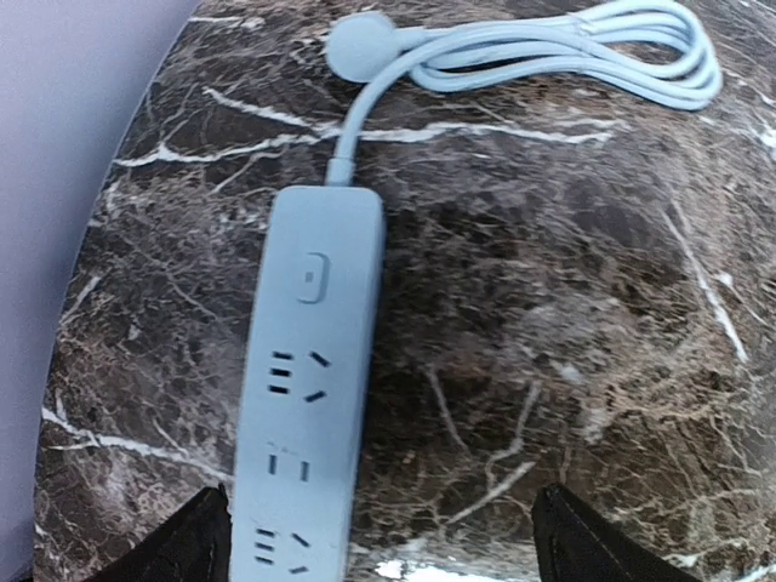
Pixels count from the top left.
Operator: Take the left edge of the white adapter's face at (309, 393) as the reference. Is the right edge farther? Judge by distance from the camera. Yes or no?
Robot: No
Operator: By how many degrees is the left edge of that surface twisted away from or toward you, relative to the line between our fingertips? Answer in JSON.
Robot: {"direction": "away", "degrees": 6}
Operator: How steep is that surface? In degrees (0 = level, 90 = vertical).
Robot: 0°
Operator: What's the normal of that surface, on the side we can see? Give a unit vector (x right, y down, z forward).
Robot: (-0.10, -0.19, -0.98)
